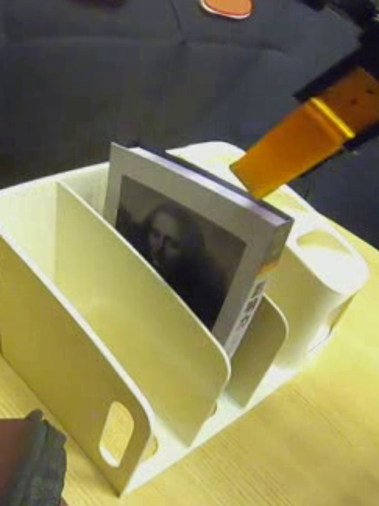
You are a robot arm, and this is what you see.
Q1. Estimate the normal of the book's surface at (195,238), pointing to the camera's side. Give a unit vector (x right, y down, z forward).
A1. x=-0.64, y=0.22, z=-0.74

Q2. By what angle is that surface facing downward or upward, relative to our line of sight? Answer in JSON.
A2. {"direction": "down", "degrees": 15}

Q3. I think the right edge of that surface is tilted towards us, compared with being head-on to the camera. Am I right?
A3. yes

